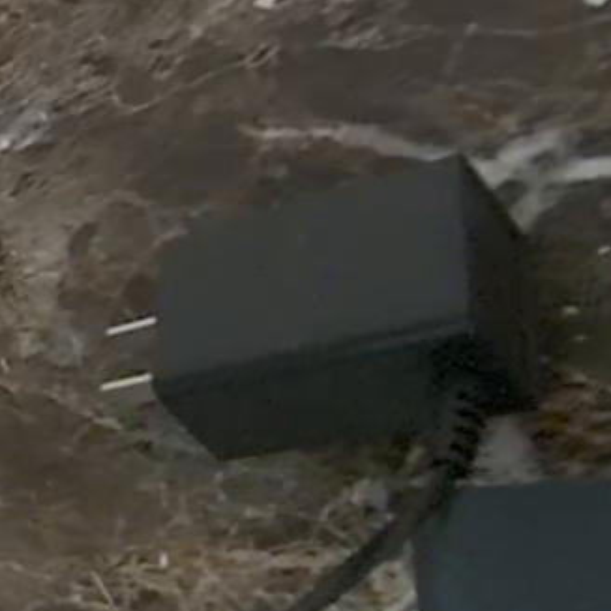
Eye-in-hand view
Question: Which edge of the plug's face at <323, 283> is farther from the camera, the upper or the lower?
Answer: upper

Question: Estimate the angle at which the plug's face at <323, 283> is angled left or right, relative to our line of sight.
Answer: left by 26°

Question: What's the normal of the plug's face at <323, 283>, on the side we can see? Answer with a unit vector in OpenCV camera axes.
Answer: (-0.42, -0.32, -0.85)

